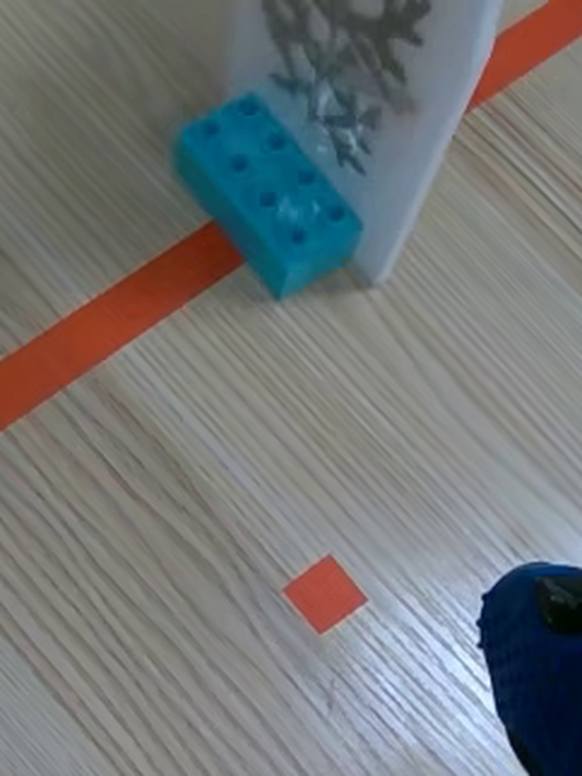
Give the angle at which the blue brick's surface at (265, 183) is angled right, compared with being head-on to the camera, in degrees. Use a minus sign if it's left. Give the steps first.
Normal (right, down, forward): x=0.09, y=-0.34, z=-0.94
Result: 4
